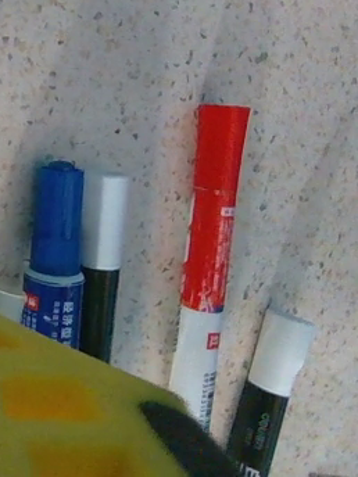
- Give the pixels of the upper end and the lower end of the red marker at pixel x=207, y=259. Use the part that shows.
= x=224, y=105 and x=189, y=423
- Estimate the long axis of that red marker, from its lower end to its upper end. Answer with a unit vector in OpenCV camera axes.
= x=0.13, y=-0.98, z=-0.18
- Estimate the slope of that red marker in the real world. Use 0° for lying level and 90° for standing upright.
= 1°
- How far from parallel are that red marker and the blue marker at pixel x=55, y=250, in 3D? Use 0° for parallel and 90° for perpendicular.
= 3°
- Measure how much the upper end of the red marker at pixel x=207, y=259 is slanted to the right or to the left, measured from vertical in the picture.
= 6° right
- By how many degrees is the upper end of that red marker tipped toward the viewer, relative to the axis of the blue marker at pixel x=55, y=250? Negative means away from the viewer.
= 3
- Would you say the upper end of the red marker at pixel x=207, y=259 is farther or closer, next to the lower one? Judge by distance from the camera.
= Closer
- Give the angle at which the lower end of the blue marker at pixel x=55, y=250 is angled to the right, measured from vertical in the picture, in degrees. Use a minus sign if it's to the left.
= -4
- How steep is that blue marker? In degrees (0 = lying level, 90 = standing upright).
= 5°
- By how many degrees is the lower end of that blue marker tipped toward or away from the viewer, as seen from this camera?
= 10° away
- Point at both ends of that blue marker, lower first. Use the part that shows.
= x=49, y=343 and x=61, y=161
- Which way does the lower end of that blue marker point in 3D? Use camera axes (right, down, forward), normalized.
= x=-0.09, y=0.99, z=0.13
